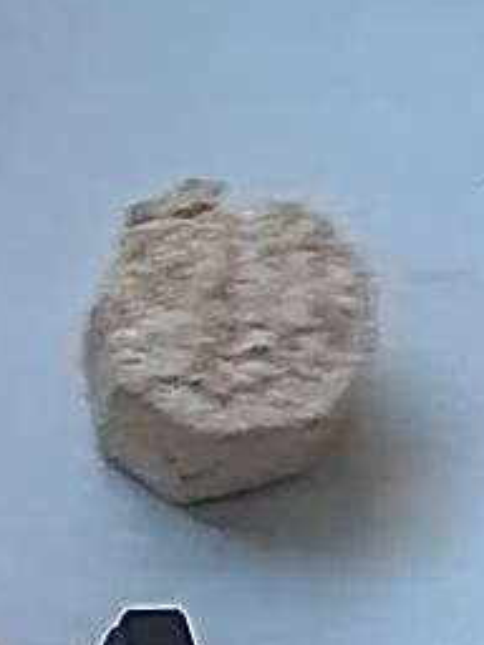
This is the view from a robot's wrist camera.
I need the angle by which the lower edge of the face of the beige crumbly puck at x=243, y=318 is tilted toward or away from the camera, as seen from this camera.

toward by 27°

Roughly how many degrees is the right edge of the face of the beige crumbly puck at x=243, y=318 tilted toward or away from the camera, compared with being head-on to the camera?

away by 4°

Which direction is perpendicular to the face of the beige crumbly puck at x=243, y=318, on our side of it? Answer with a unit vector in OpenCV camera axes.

[0.07, -0.46, -0.89]

